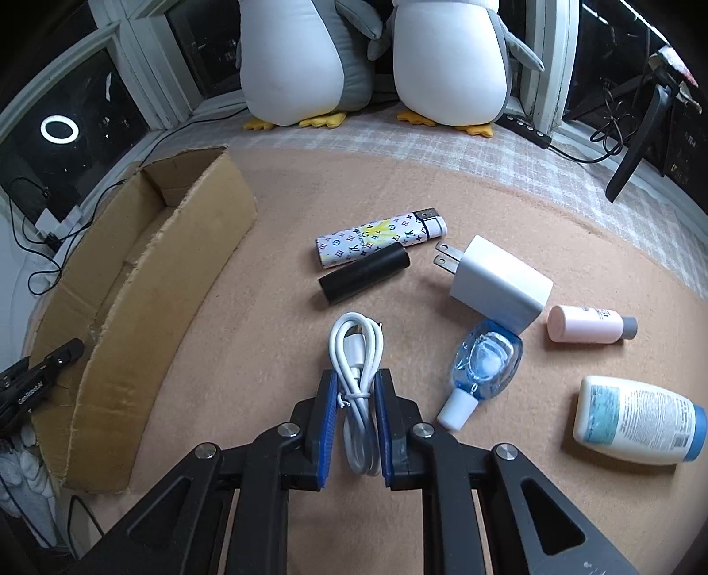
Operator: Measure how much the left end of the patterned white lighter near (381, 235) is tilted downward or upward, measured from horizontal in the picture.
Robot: 16 degrees down
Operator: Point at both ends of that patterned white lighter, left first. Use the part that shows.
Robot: (318, 254) and (444, 218)
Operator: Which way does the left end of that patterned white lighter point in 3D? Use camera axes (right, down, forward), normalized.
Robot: [-0.95, 0.30, -0.01]
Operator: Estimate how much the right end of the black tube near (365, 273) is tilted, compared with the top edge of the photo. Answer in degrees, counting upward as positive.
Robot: 27
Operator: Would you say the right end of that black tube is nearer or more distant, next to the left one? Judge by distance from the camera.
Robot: more distant
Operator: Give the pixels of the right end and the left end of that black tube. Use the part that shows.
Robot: (406, 252) and (324, 294)
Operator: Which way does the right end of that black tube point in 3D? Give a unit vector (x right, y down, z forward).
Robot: [0.88, -0.46, 0.11]
